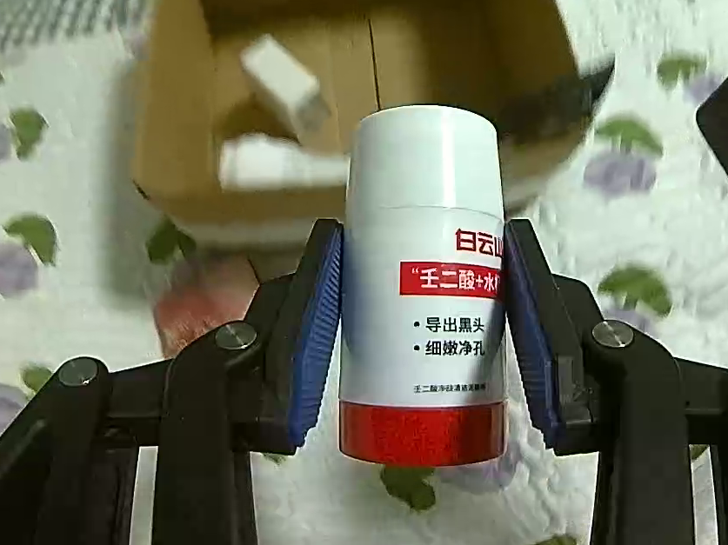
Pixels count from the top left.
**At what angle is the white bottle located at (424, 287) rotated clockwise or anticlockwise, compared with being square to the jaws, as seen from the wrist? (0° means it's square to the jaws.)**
clockwise by 2°

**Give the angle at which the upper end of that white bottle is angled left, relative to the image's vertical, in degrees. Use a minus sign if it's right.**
-1

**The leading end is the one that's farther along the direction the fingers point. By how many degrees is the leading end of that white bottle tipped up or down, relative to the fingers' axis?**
up by 47°

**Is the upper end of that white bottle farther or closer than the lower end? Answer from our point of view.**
farther

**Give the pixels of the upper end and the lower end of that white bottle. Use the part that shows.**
(427, 106) and (420, 465)

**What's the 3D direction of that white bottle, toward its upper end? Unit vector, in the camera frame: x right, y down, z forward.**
[0.05, -0.99, 0.15]

